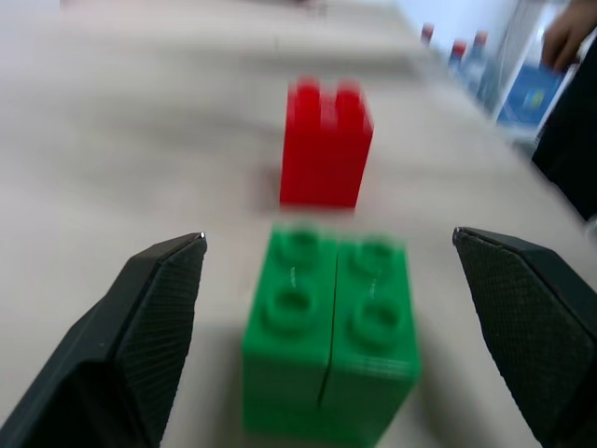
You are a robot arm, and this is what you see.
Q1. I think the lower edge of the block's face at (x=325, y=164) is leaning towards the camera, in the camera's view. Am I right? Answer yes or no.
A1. No.

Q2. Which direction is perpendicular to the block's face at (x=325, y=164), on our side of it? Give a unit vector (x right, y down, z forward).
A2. (-0.02, 0.59, -0.81)

